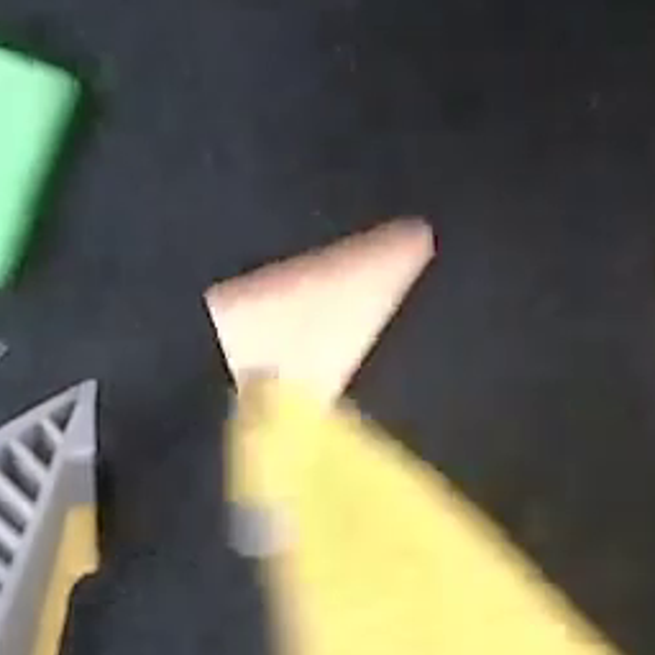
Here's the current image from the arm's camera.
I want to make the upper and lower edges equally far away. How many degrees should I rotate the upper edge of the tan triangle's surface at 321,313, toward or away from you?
Turn it away from me by 14°.
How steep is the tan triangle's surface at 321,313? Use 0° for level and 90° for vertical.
2°.
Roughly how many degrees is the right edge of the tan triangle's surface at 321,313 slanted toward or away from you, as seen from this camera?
Away by 1°.
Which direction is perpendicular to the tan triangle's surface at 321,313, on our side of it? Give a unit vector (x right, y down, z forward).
(0.03, 0.26, -0.97)
